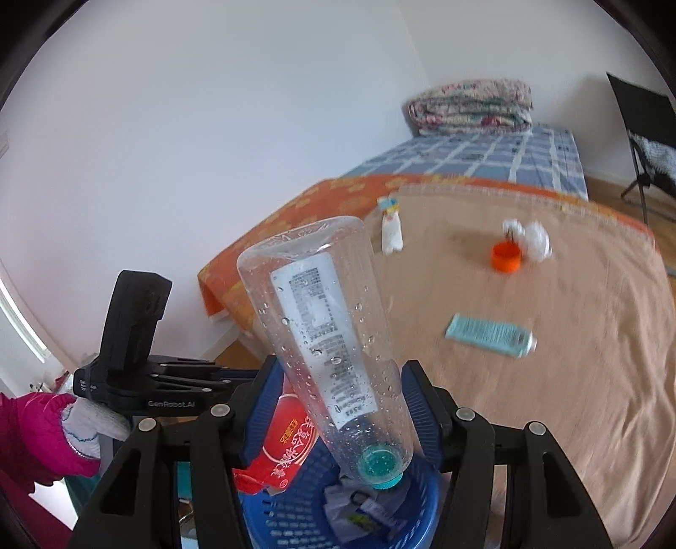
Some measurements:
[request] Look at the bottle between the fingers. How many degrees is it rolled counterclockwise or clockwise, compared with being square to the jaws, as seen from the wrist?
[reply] Counterclockwise by 19°
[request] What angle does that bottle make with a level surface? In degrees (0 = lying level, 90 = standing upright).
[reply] 68°
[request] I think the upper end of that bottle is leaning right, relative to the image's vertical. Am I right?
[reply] No
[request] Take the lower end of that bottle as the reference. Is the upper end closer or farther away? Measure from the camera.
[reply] Closer
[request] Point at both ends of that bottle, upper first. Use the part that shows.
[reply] [288, 230] and [392, 486]
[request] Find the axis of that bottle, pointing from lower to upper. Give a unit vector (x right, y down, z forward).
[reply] [-0.32, -0.92, -0.24]
